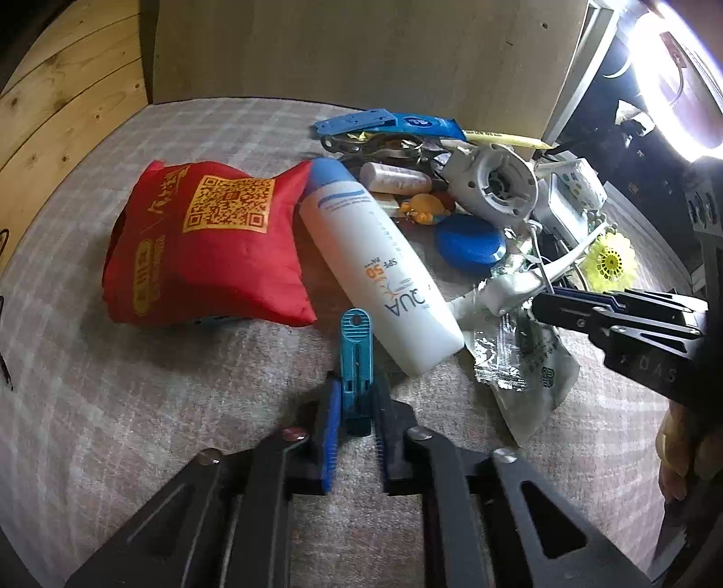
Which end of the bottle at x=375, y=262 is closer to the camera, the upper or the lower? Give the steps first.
Ends: lower x=439, y=363; upper x=307, y=165
Axis, upper to lower (right, down, forward): [0.50, 0.82, -0.27]
Result: the lower end
